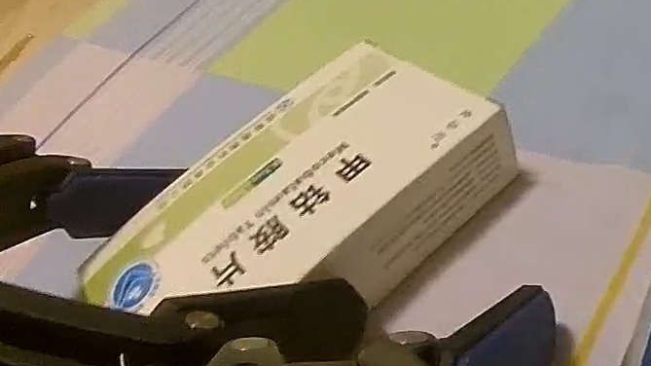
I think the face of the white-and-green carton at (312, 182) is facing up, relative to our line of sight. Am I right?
yes
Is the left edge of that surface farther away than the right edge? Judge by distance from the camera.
yes
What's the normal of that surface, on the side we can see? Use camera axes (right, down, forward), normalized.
(-0.36, -0.70, -0.61)
